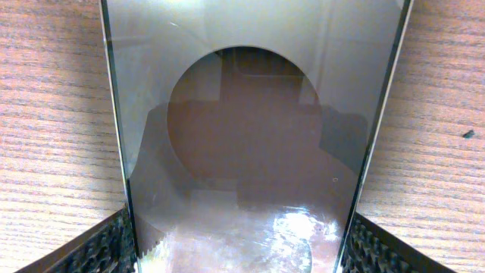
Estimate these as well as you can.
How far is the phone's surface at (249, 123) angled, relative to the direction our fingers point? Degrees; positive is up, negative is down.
7

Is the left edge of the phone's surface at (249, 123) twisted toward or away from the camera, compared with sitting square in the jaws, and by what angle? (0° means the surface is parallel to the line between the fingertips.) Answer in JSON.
{"direction": "none", "degrees": 0}

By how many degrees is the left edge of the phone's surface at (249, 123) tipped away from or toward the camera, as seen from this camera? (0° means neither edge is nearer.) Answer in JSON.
{"direction": "toward", "degrees": 2}

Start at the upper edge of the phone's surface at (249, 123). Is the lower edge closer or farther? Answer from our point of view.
Farther.

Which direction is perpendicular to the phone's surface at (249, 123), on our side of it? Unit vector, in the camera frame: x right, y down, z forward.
[0.00, 0.33, -0.94]

